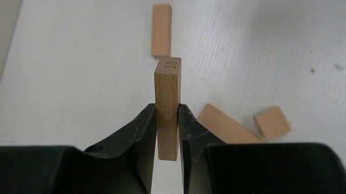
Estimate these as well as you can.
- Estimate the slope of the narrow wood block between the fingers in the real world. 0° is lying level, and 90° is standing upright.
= 30°
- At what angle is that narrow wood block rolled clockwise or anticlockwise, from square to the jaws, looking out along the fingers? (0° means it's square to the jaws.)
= 1° clockwise
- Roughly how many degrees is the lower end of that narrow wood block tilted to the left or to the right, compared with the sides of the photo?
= 0°
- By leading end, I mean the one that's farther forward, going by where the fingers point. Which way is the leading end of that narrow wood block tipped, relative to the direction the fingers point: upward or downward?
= up
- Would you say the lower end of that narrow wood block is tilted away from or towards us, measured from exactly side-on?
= away
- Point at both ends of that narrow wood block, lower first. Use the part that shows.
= (167, 160) and (167, 57)
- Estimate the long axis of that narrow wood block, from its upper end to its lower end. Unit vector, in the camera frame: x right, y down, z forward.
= x=-0.01, y=0.86, z=0.51
